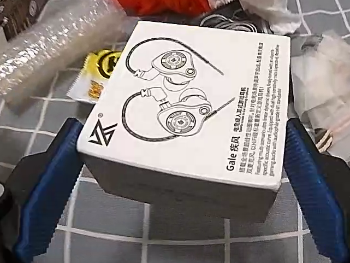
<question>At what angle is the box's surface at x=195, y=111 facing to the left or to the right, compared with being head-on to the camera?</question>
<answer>Left by 4°.</answer>
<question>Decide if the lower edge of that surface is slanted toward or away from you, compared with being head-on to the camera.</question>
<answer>Toward.</answer>
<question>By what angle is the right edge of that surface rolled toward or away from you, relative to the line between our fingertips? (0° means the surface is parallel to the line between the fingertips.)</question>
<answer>Toward by 5°.</answer>
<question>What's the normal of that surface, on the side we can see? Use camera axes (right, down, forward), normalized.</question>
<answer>x=-0.10, y=-0.50, z=-0.86</answer>
